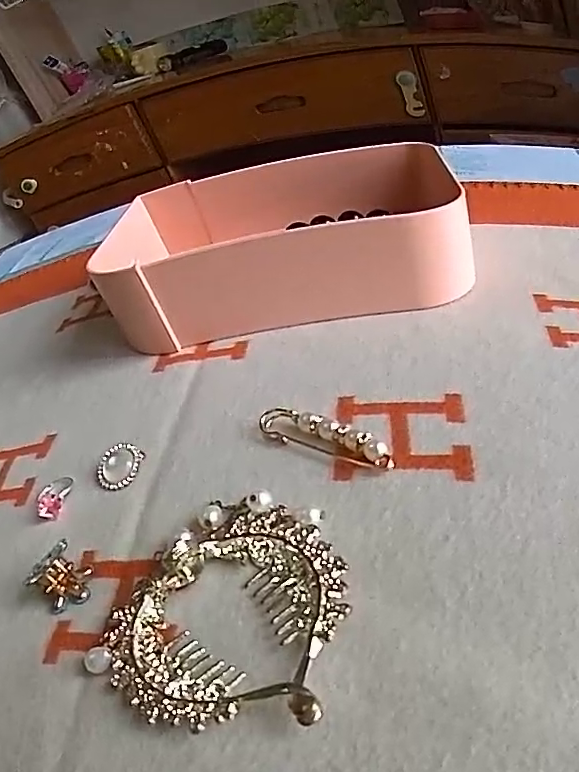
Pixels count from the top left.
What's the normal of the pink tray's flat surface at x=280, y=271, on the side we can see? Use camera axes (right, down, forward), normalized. [-0.05, 0.60, -0.79]
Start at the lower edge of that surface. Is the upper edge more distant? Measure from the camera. Nope.
